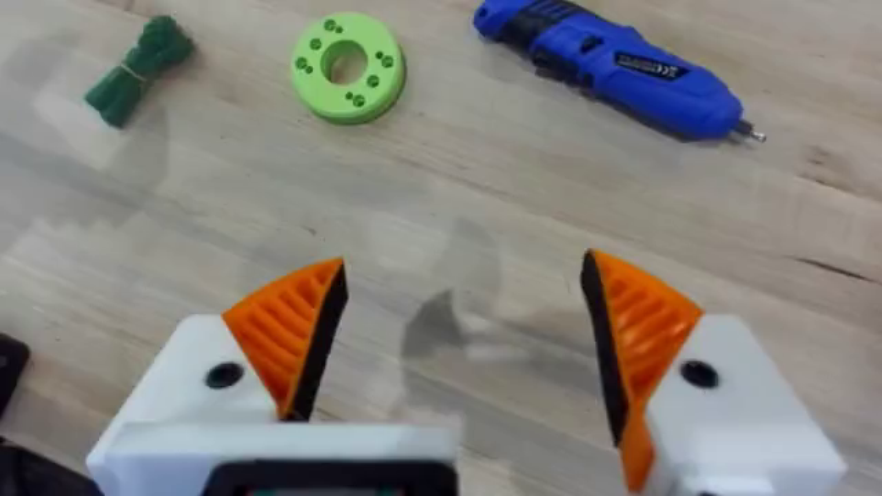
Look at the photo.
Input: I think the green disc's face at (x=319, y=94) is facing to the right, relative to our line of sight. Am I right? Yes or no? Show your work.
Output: Normal (right, down, forward): (-0.10, -0.12, -0.99)
Result: no
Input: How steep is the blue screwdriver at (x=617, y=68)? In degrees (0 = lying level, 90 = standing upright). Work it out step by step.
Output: Ends: left (x=478, y=6); right (x=767, y=136)
Axis, right to left (right, down, forward): (-0.86, -0.48, 0.18)
Up: (-0.09, -0.11, -0.99)
Result: 2°
